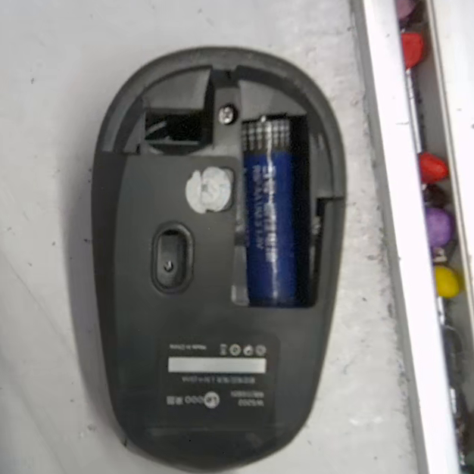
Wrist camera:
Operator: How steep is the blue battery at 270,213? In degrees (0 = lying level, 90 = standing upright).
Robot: 3 deg
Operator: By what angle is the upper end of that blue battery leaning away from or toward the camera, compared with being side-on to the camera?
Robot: 2 deg away from the camera
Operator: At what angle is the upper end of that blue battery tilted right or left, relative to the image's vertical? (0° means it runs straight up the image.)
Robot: 1 deg left
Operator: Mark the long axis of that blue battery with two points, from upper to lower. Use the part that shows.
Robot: 268,117 and 273,306
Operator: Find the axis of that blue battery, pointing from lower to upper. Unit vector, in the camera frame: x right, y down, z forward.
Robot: (-0.04, -1.00, -0.01)
